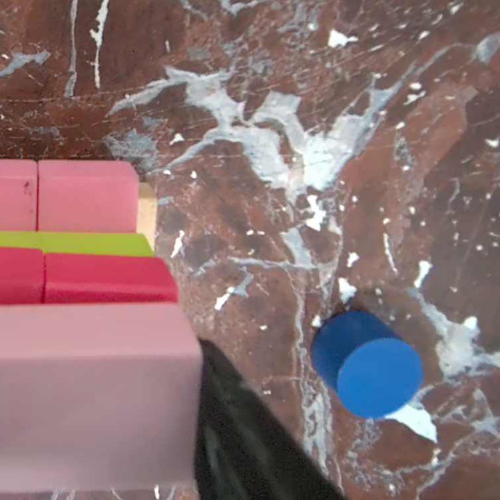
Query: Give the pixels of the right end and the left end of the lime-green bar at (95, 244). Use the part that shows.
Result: (153, 245) and (38, 242)
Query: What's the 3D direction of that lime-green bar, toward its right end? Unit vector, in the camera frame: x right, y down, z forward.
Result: x=0.89, y=-0.04, z=0.46
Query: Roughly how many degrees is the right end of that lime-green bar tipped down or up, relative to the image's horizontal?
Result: down by 1°
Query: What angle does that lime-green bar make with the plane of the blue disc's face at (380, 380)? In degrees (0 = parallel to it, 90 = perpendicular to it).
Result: 2°
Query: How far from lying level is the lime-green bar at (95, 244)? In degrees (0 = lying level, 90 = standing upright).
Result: 2°
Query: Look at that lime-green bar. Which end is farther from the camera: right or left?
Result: the right end
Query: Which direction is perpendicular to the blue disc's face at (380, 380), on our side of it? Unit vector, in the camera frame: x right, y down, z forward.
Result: x=0.40, y=0.43, z=-0.81
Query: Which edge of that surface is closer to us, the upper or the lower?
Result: the upper edge
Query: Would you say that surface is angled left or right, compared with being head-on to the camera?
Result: right
